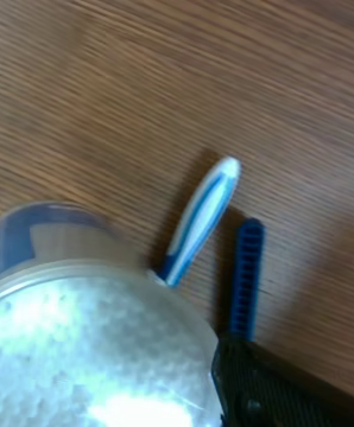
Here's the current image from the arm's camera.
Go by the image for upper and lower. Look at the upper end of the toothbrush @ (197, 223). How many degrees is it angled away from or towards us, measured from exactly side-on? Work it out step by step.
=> Ends: upper (233, 158); lower (163, 283)
Axis, lower to upper (right, down, forward): [0.45, -0.89, -0.10]
Result: towards by 6°
